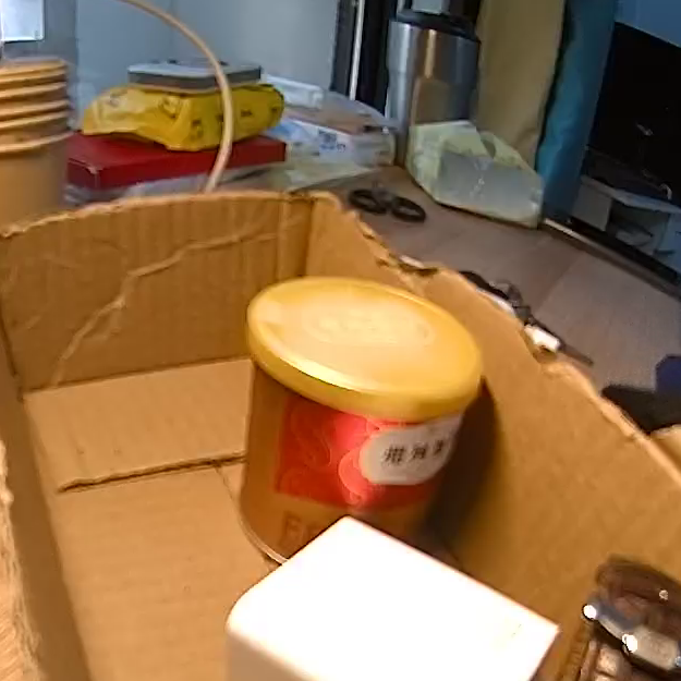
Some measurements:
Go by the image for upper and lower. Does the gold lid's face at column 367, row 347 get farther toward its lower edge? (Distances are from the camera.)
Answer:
no
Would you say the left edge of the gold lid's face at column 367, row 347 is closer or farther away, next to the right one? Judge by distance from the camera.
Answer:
closer
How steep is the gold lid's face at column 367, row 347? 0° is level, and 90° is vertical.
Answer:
3 degrees
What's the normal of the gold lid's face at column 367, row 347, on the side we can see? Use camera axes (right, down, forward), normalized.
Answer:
x=0.17, y=-0.86, z=-0.48
